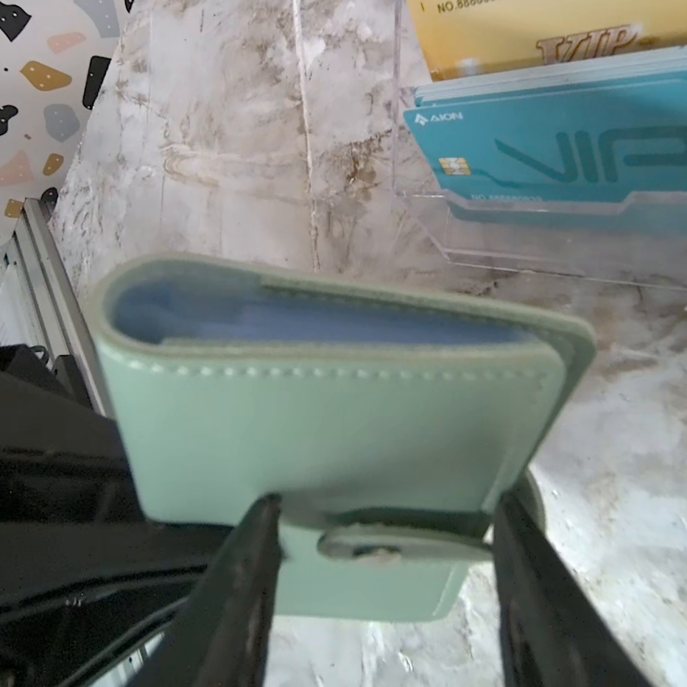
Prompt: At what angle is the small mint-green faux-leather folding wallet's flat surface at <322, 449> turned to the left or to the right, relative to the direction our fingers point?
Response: 1 degree left

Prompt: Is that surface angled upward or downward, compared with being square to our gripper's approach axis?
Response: down

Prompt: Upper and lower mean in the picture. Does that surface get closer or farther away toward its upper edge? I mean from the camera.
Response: closer

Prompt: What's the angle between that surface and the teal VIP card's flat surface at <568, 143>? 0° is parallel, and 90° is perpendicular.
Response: 33 degrees

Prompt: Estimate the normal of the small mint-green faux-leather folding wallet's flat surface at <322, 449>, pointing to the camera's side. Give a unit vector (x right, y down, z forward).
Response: x=-0.07, y=0.75, z=-0.66

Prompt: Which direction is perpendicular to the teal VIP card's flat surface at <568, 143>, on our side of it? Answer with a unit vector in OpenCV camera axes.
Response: x=-0.45, y=0.86, z=-0.25

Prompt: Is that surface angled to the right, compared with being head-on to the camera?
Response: no

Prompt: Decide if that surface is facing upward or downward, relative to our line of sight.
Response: down

